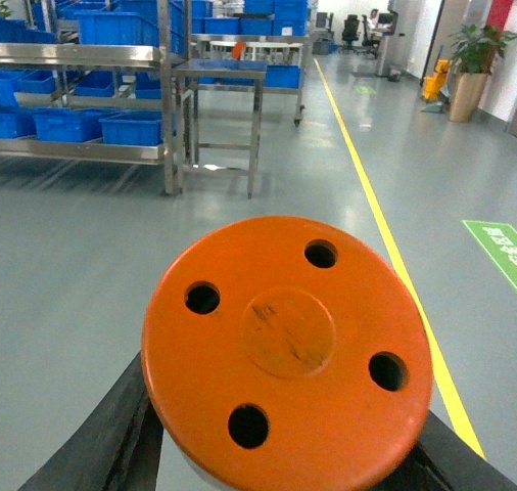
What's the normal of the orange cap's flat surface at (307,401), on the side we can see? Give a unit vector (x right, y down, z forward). x=0.09, y=-0.24, z=-0.97
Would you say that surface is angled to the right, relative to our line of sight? Yes.
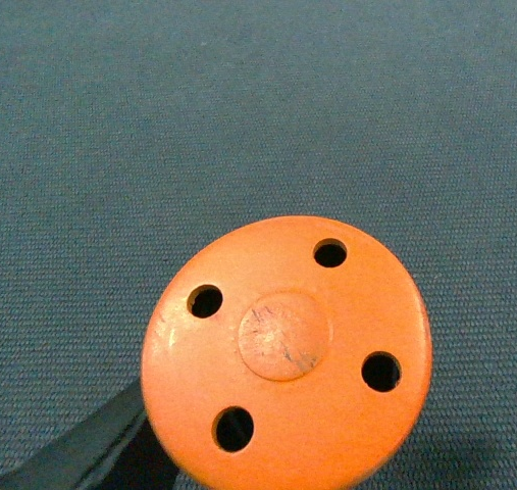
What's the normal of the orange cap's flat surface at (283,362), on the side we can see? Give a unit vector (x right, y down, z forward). x=-0.21, y=-0.39, z=-0.90
